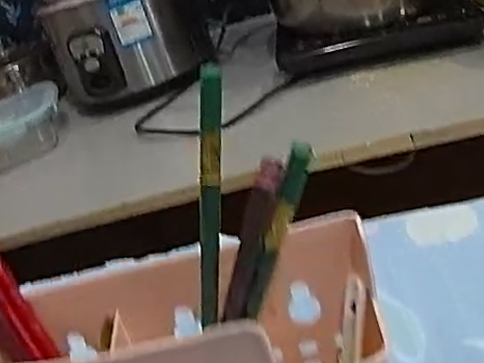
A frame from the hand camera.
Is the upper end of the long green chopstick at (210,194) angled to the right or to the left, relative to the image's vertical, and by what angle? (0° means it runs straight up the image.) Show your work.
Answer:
Ends: upper (211,62); lower (209,327)
Result: 0 deg
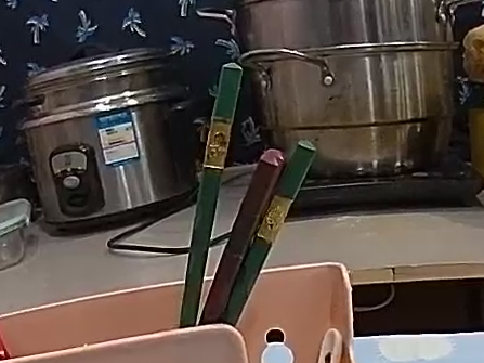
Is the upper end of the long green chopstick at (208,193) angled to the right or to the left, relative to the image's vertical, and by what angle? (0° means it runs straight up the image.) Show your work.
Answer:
Ends: upper (233,62); lower (186,327)
Result: 10 deg right
